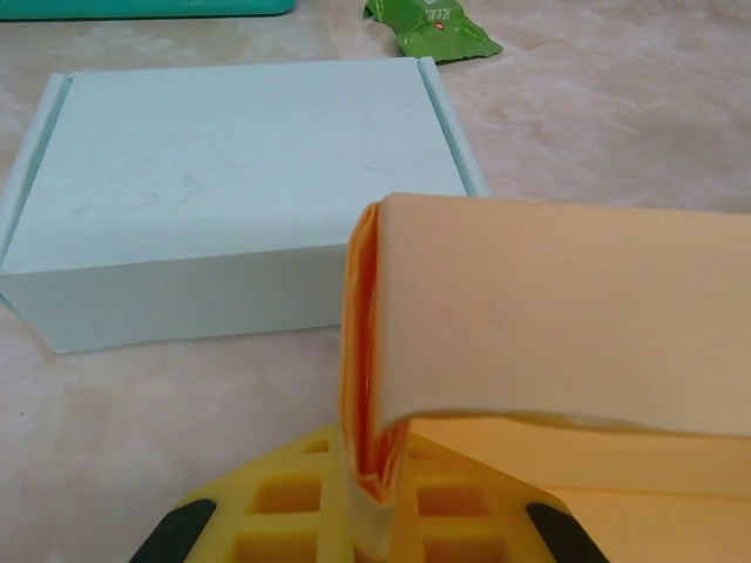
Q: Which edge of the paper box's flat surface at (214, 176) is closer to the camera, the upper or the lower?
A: lower
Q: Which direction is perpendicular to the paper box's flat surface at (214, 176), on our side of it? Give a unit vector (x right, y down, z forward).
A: x=0.06, y=-0.57, z=-0.82
